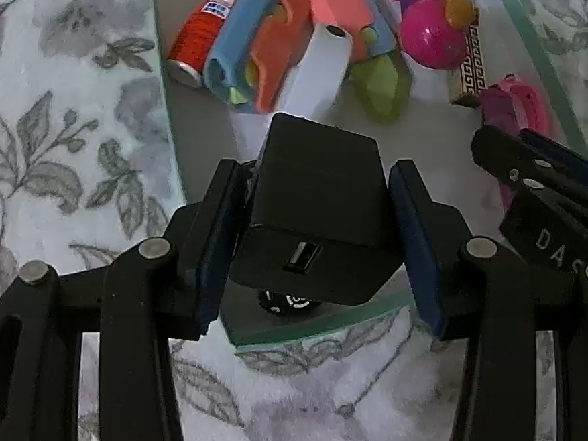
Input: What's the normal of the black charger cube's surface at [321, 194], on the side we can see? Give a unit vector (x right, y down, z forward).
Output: x=0.23, y=-0.50, z=-0.83
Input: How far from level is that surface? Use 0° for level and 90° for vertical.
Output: 25 degrees
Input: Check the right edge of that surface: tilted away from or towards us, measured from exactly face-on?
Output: Away
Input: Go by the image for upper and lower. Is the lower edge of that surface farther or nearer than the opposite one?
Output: Nearer
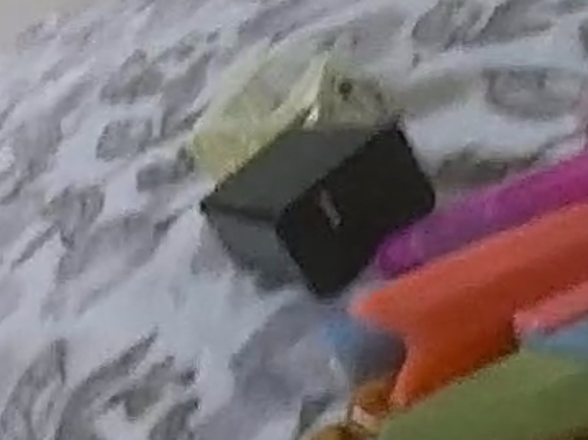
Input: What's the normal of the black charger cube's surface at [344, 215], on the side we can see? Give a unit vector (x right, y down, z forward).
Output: x=0.48, y=0.10, z=-0.87
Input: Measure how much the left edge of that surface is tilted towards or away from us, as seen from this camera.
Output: 32 degrees towards
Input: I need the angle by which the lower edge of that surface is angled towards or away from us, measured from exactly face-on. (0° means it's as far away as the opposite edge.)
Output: 7 degrees away
